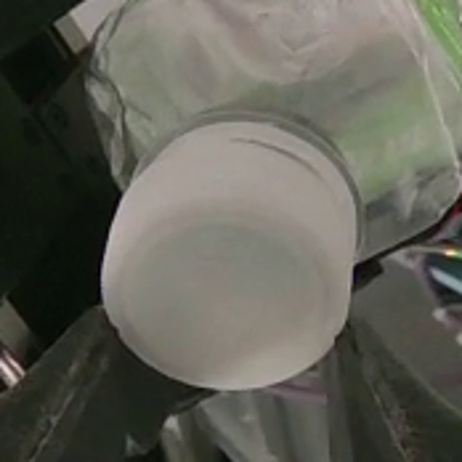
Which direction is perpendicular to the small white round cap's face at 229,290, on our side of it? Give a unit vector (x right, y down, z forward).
x=-0.08, y=0.37, z=-0.92
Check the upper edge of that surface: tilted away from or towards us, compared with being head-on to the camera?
Towards
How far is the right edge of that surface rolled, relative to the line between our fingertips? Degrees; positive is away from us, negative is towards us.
-4
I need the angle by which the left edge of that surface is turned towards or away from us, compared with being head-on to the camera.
5° away
